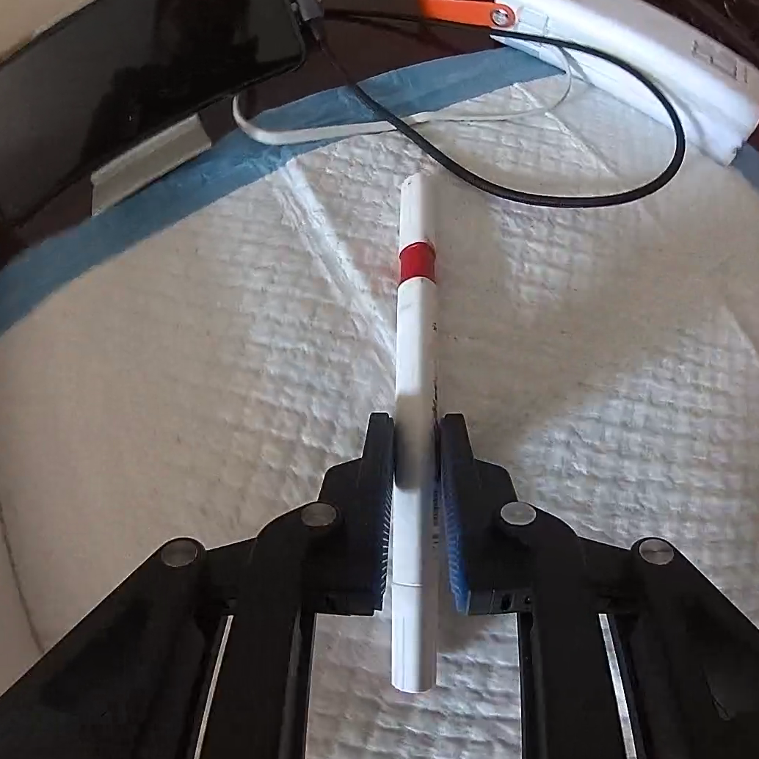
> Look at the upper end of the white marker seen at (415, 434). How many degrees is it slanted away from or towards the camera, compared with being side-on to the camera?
13° away
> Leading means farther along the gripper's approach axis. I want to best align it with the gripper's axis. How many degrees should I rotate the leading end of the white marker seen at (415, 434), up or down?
turn it 51° down
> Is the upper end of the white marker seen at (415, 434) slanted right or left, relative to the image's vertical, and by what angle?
1° right
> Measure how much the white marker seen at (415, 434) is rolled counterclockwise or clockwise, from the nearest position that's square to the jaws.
1° clockwise
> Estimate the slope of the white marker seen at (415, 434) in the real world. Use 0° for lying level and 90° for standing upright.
1°
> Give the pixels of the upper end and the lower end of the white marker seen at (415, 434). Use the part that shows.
(417, 173) and (412, 691)
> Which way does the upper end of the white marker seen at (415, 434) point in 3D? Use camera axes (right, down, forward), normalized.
[0.04, -0.96, 0.28]
